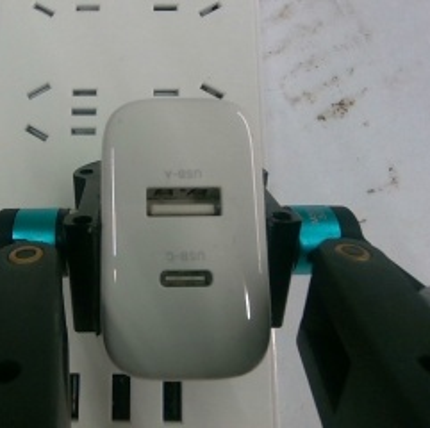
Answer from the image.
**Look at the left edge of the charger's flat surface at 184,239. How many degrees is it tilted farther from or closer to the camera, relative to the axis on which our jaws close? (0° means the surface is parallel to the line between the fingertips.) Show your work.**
Normal (right, down, forward): (0.15, -0.19, -0.97)
Line between the fingertips: (0.98, 0.01, 0.21)
Result: 3 degrees farther from the camera

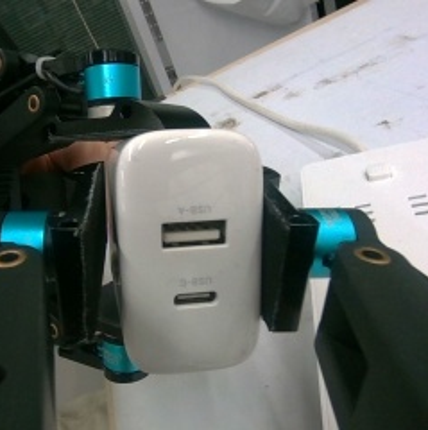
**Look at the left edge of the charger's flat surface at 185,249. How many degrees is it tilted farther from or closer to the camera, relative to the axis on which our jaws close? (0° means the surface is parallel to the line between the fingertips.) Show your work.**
Normal (right, down, forward): (0.26, 0.13, -0.96)
Line between the fingertips: (0.98, 0.01, 0.20)
Result: 4 degrees closer to the camera

